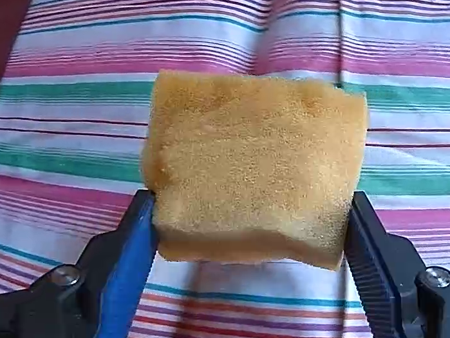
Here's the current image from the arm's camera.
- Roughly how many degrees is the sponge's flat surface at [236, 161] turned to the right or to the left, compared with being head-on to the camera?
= to the left by 10 degrees
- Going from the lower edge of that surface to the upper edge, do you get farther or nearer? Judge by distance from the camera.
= farther
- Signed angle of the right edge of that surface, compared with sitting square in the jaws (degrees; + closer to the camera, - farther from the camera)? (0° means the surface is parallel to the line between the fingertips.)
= 8
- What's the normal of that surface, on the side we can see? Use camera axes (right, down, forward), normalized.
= (-0.18, -0.41, -0.89)
